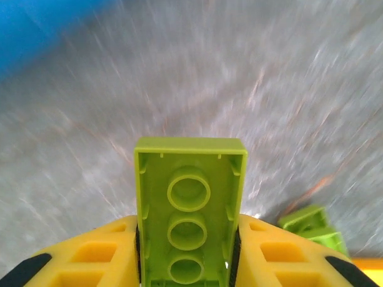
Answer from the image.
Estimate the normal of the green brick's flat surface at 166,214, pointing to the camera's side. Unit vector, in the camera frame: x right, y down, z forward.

(0.06, 0.28, -0.96)

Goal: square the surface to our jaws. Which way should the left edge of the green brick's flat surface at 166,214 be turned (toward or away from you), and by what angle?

Turn it away from me by 3°.

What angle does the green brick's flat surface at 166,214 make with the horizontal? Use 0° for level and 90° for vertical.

11°.

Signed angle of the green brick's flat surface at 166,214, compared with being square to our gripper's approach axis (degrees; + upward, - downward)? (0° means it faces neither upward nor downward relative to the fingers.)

11

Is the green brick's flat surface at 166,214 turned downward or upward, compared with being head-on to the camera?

Downward.

